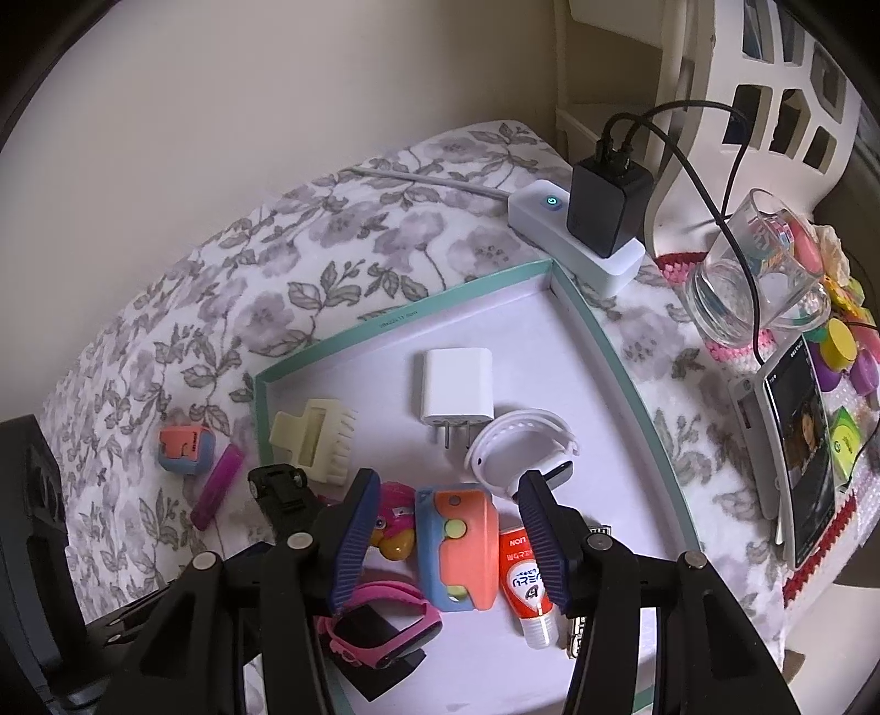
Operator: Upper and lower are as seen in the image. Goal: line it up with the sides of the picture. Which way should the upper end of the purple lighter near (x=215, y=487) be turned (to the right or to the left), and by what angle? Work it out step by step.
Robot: Ends: upper (x=237, y=447); lower (x=196, y=527)
Result: turn it to the left by 27°
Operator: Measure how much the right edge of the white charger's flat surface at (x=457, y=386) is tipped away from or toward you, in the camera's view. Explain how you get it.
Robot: Normal (right, down, forward): (-0.16, -0.43, -0.89)
Result: toward me by 7°
